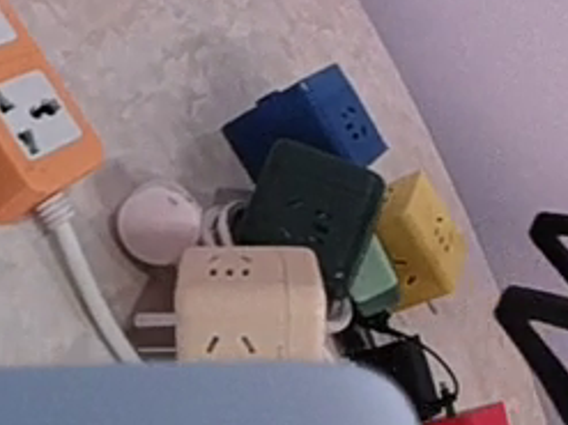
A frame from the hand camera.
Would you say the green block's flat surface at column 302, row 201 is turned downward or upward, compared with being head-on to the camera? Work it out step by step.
Normal (right, down, forward): [-0.07, -0.26, -0.96]
Result: up
